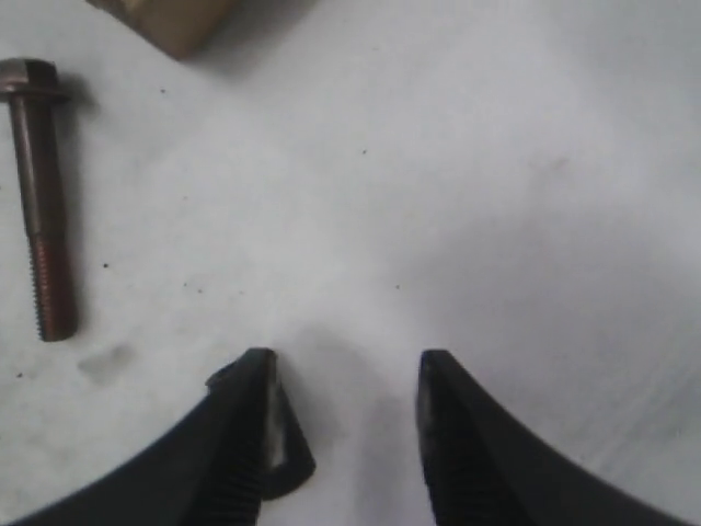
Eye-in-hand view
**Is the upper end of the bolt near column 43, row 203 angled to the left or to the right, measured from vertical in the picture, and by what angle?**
8° left

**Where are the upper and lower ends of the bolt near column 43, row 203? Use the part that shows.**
column 24, row 58 and column 61, row 340

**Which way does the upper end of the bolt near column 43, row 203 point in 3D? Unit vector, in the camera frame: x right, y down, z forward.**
(-0.07, -0.99, -0.15)

